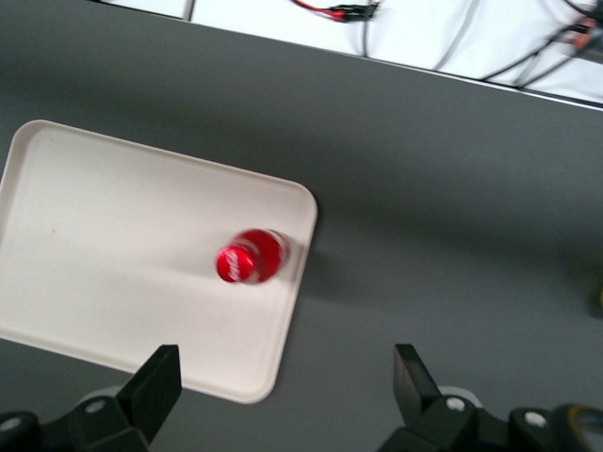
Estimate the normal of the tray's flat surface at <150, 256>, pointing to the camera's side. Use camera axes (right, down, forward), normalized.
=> (-0.02, -0.02, -1.00)
